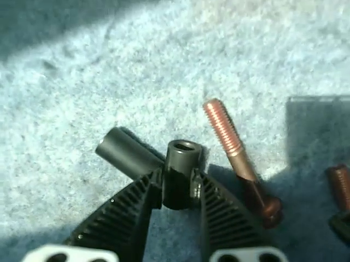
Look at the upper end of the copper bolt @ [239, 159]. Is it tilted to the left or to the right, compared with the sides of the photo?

Left.

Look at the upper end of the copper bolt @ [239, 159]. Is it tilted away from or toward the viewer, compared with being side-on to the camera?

Toward.

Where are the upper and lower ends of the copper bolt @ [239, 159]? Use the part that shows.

[210, 99] and [271, 227]

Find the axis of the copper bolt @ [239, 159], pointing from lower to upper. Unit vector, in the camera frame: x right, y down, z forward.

[-0.45, -0.88, -0.15]

